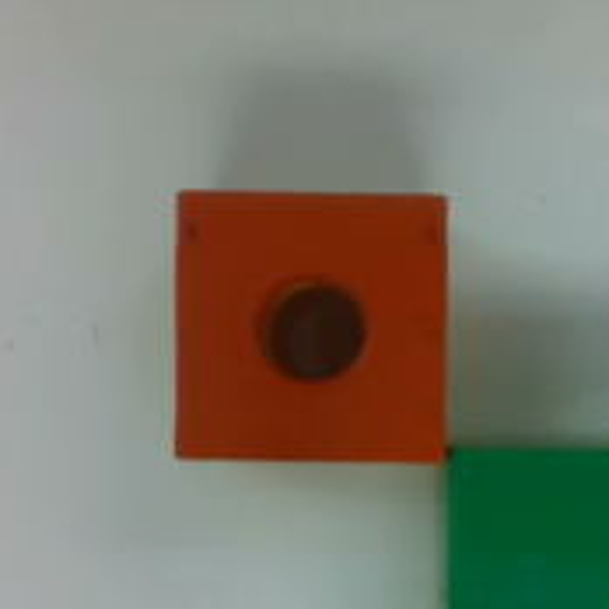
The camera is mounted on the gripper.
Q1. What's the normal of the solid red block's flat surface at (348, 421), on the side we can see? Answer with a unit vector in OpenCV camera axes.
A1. (-0.06, -0.12, -0.99)

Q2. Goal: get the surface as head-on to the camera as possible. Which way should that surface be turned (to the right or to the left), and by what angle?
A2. Turn it 1 deg right

